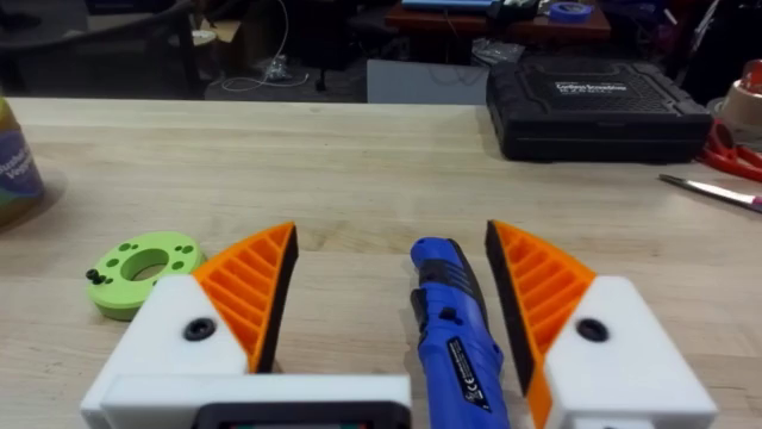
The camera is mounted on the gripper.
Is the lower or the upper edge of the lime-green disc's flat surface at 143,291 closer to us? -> lower
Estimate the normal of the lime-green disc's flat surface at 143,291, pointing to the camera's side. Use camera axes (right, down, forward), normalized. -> (-0.02, -0.77, -0.64)
